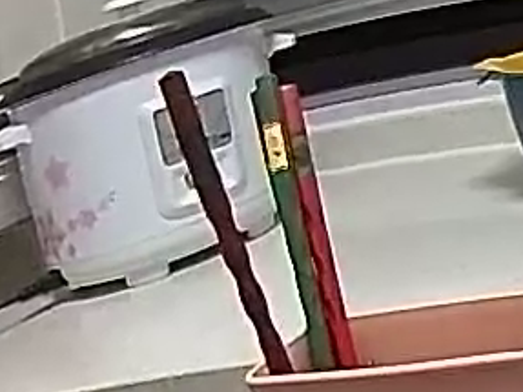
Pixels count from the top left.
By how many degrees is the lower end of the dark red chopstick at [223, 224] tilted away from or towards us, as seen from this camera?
1 degree away.
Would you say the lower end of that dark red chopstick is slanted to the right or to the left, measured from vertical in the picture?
Right.
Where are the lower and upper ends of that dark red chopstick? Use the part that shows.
[284, 374] and [168, 73]
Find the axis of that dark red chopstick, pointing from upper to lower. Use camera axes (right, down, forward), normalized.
[0.39, 0.92, 0.00]
